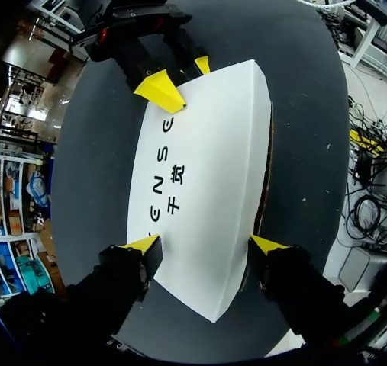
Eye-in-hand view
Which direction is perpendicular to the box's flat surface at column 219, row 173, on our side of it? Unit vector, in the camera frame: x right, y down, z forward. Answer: x=-0.52, y=-0.12, z=-0.84
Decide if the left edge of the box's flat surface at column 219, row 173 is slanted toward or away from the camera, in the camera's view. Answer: Away.
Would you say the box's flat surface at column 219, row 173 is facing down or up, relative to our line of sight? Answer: Up.
